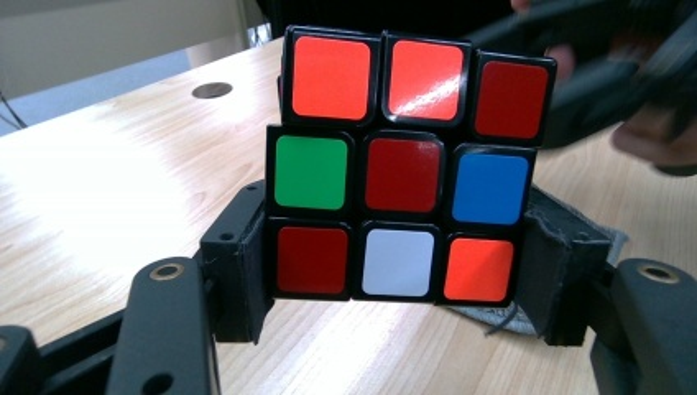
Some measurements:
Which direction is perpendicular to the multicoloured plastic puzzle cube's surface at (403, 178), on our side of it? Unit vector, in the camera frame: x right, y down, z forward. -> [-0.01, 0.19, -0.98]
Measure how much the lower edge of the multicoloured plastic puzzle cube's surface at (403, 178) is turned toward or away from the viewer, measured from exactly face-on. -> 8 degrees away
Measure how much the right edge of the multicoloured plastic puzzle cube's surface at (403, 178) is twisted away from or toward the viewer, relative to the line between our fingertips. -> 0 degrees
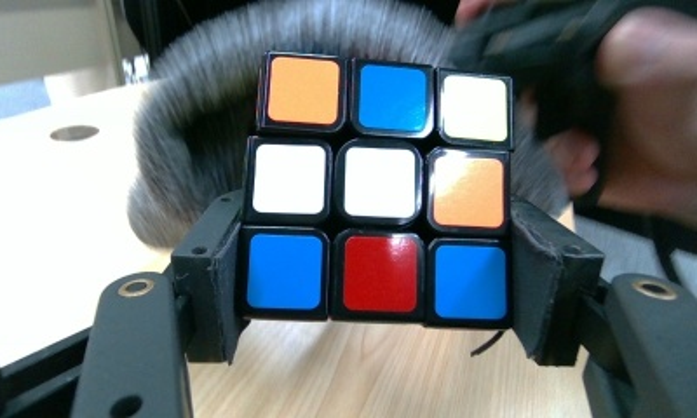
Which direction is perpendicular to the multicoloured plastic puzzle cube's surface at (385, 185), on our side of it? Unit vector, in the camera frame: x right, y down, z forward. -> [0.09, -0.08, -0.99]
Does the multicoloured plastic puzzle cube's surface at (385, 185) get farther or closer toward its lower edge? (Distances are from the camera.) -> closer
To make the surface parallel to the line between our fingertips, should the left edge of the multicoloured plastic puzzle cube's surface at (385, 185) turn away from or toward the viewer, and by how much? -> turn it 2 degrees away from the viewer
